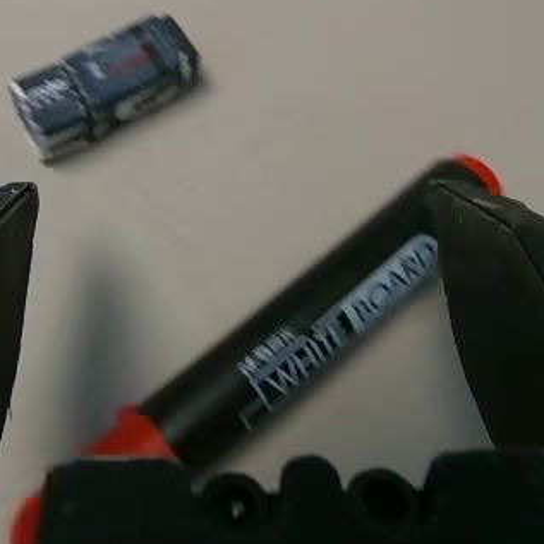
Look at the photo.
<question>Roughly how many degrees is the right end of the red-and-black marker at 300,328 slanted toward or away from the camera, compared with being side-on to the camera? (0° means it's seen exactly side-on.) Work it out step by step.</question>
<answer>Ends: right 486,165; left 110,492
Axis, left to right (right, down, forward): x=0.73, y=-0.60, z=0.34
Result: Away by 21°.</answer>
